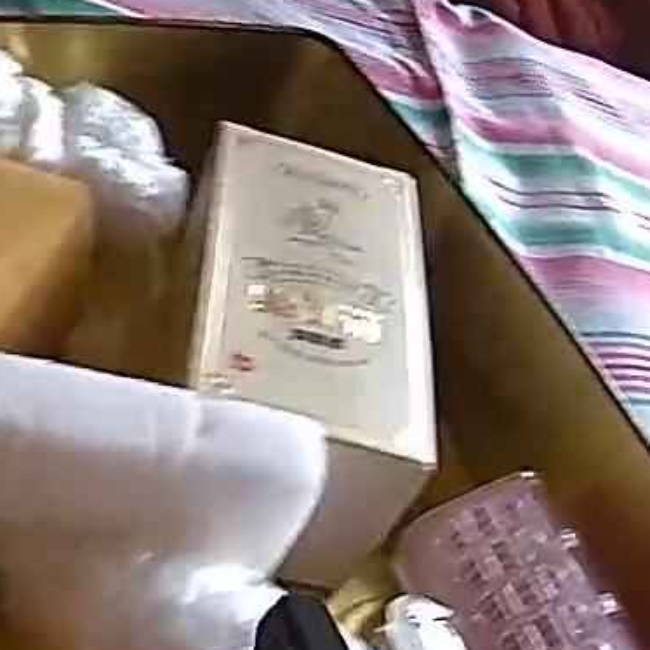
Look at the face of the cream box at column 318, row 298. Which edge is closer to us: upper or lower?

lower

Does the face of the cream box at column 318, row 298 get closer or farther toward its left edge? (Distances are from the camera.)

closer

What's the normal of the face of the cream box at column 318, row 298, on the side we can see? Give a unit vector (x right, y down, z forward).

[0.34, -0.68, -0.65]

